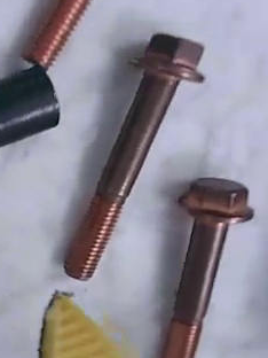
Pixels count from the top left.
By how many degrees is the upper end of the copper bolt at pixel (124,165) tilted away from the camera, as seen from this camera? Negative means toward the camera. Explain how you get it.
Ends: upper (179,37); lower (74,278)
Axis, lower to upper (right, down, forward): x=0.36, y=-0.93, z=-0.11
Result: -5
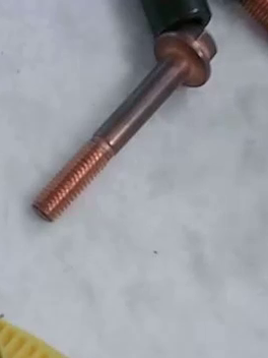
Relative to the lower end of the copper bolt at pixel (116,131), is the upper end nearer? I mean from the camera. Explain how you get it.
Ends: upper (206,31); lower (40,215)
Axis, lower to upper (right, down, forward): x=0.62, y=-0.71, z=0.33
Result: no
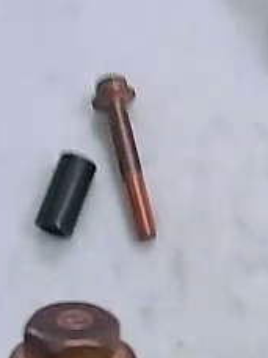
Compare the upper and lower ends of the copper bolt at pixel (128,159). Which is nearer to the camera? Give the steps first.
Ends: lower (148,239); upper (107,75)
Axis, upper to lower (right, down, forward): x=0.23, y=0.88, z=-0.41
Result: the lower end
